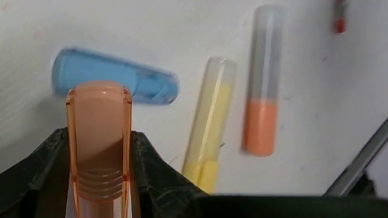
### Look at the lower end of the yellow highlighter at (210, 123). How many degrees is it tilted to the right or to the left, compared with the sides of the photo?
left by 12 deg

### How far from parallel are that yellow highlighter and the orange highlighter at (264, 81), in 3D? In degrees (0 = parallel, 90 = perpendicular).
10 deg

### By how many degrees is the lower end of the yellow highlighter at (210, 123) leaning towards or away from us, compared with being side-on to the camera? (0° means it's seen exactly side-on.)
towards by 3 deg

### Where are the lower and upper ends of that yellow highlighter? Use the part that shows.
(195, 190) and (224, 57)

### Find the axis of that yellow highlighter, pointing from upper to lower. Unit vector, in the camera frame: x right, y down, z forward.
x=-0.21, y=0.97, z=-0.09

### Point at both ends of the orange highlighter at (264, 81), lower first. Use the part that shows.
(259, 156) and (269, 5)

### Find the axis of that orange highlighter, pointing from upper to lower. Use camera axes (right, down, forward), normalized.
x=-0.07, y=1.00, z=0.01

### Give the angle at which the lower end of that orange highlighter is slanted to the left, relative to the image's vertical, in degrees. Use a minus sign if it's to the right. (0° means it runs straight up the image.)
4

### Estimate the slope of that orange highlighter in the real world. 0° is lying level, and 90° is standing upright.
3 deg

